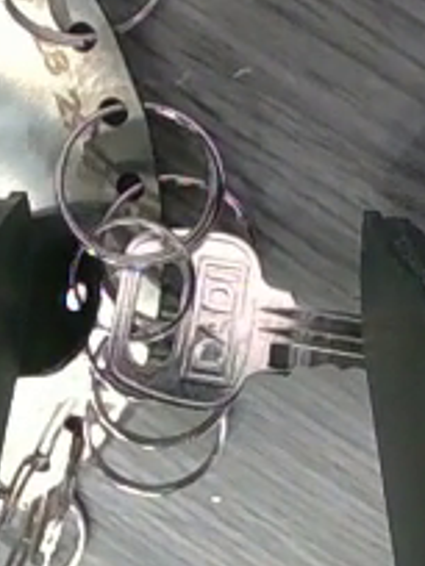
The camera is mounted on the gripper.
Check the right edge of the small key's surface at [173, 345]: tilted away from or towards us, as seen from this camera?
Towards
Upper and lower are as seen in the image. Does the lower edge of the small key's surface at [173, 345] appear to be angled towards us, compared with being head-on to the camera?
No
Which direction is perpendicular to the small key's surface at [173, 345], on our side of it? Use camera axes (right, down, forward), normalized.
x=-0.15, y=0.64, z=-0.75
